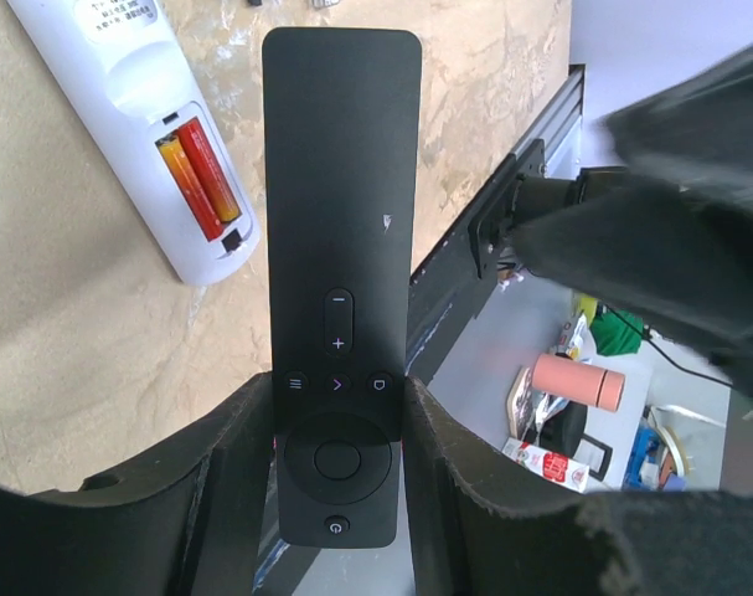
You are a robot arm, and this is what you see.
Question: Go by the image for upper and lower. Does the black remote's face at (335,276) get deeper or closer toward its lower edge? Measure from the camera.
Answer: Deeper

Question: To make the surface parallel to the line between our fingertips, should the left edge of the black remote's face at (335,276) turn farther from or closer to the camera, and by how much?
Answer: Turn it 1° closer to the camera

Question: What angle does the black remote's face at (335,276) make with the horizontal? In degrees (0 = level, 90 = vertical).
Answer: 54°

